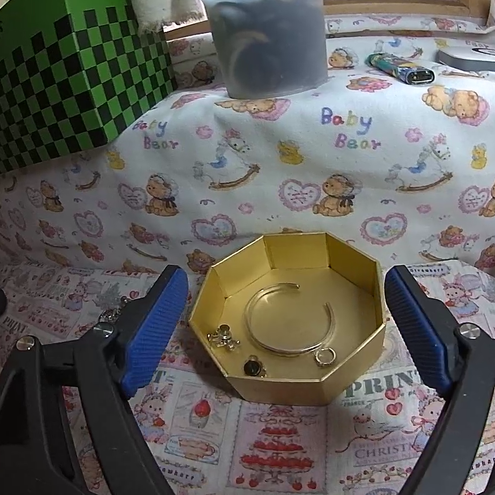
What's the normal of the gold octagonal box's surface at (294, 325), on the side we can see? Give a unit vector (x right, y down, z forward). (-0.22, -0.73, -0.65)
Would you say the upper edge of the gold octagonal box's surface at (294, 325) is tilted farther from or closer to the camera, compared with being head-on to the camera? Farther
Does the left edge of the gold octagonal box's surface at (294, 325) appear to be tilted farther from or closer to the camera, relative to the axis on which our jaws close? Farther
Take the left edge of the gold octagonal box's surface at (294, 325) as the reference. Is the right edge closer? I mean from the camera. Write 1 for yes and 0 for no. 1
